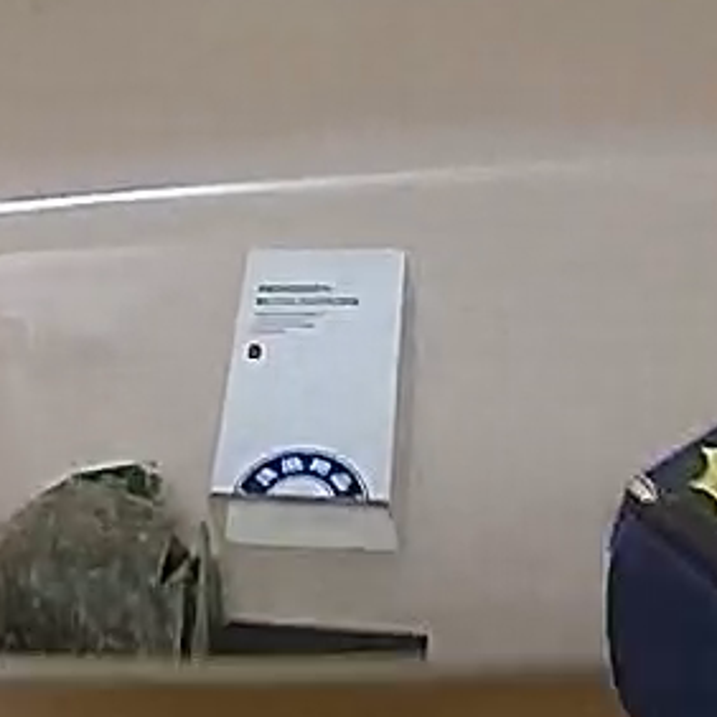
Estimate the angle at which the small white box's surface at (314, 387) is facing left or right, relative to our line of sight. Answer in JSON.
{"direction": "left", "degrees": 2}
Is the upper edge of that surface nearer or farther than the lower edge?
farther
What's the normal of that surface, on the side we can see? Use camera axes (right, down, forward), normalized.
(0.00, -0.65, -0.76)
